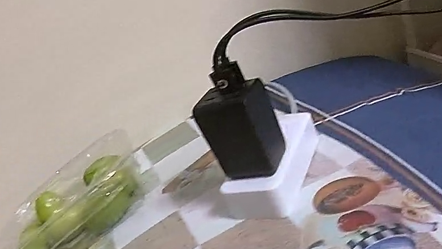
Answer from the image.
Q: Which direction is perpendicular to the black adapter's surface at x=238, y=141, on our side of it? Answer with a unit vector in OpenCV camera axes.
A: [-0.26, 0.52, -0.81]
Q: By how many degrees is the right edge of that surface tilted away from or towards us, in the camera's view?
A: 16 degrees towards us
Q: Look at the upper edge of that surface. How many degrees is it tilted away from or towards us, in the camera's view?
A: 35 degrees towards us
